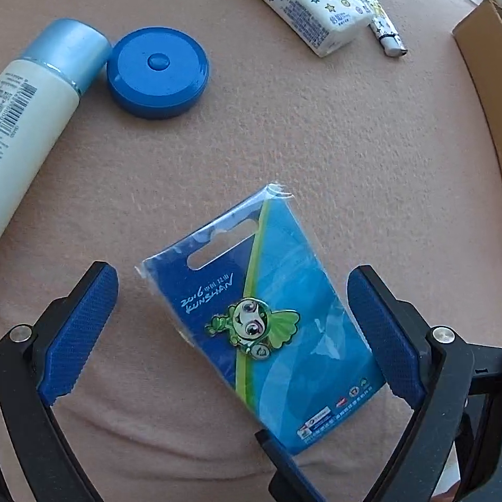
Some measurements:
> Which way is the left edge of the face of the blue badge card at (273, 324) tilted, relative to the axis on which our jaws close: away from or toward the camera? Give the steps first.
Normal (right, down, forward): [0.25, 0.00, -0.97]
Line between the fingertips: [1.00, 0.00, 0.07]
Result: toward
